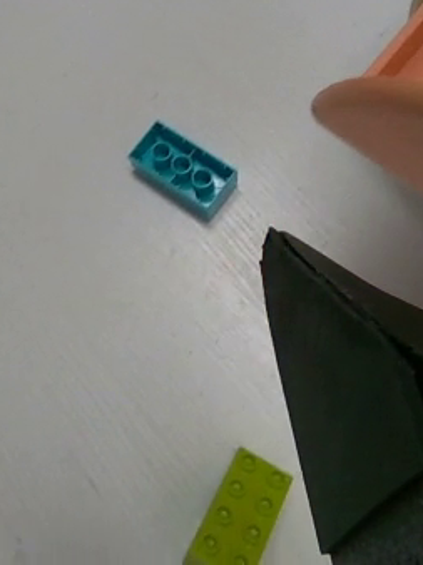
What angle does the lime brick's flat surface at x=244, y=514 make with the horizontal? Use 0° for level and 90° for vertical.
30°

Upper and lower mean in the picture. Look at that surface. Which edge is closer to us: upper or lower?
the lower edge

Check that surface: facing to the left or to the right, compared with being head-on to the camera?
right

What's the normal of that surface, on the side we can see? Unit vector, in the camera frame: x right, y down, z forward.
(0.16, -0.63, -0.76)

